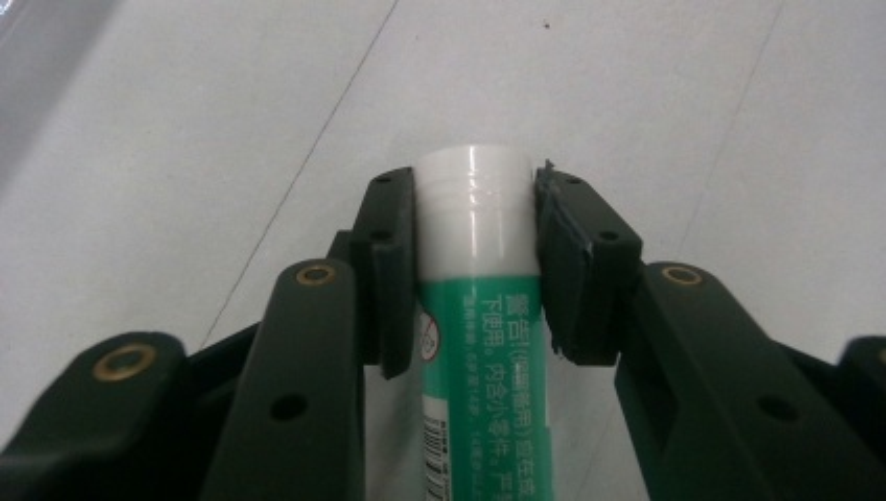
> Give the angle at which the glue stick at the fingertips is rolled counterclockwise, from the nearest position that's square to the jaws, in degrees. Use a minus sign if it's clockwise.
0
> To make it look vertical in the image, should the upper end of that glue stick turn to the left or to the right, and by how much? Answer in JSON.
{"turn": "right", "degrees": 1}
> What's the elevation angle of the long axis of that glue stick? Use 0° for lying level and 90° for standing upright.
5 degrees
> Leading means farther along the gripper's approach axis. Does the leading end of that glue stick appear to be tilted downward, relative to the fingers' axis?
No
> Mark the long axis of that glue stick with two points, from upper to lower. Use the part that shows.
477,146 and 482,500
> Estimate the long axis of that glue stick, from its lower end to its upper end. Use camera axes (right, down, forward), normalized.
[0.01, -0.97, 0.23]
